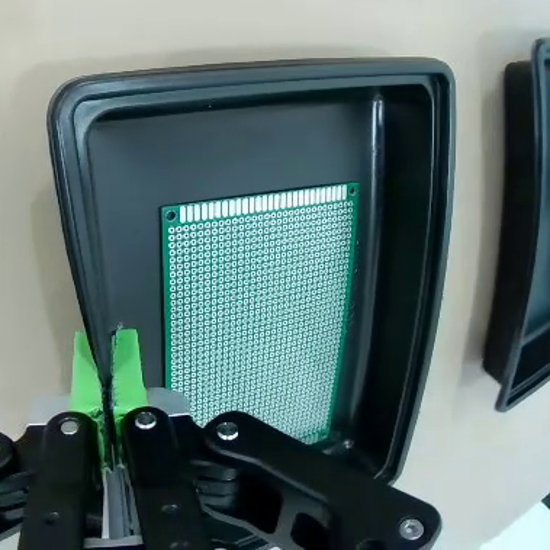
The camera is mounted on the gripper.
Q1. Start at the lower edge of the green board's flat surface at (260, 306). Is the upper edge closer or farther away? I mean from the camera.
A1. Closer.

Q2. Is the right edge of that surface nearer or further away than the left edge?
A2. Further away.

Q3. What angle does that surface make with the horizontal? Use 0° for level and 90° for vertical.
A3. 1°.

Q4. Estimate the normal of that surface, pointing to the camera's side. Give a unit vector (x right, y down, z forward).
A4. [0.49, 0.37, -0.79]

